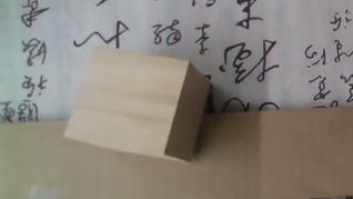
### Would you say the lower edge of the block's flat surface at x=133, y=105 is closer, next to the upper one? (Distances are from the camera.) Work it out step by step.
Normal (right, down, forward): [-0.28, -0.18, -0.94]
Result: yes

